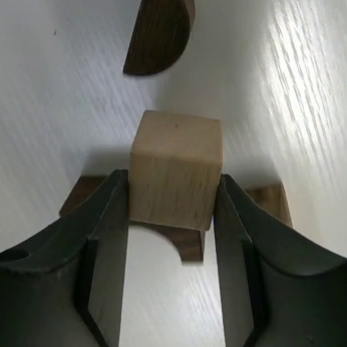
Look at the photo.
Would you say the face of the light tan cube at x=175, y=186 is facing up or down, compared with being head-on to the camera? down
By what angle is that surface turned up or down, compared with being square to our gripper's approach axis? 33 degrees up
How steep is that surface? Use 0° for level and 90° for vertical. 10 degrees
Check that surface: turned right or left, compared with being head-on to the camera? left
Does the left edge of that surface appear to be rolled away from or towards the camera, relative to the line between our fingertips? away
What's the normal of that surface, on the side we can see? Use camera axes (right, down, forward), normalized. (-0.17, 0.38, -0.91)
